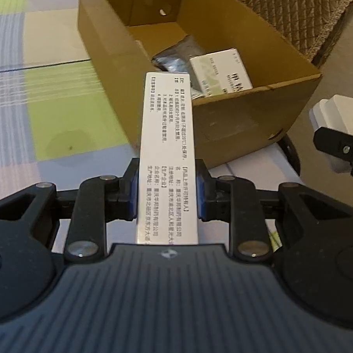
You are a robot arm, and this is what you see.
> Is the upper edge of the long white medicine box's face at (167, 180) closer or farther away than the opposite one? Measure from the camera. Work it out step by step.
Normal (right, down, forward): (0.01, -0.39, -0.92)
Result: Farther away.
